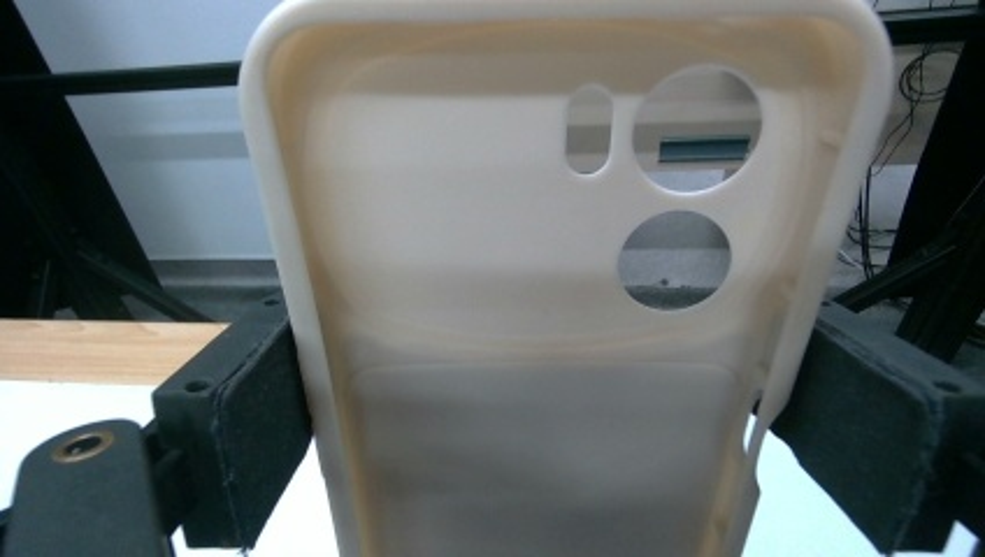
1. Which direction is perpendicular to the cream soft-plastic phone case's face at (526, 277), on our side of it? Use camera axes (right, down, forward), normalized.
(-0.01, 0.40, -0.92)
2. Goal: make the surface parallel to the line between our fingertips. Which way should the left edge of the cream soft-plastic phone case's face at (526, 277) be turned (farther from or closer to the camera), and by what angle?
Turn it closer to the camera by 1 degree
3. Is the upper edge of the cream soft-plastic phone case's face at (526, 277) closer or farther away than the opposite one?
Closer
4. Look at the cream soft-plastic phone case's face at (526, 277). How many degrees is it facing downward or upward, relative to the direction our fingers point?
Downward by 6 degrees
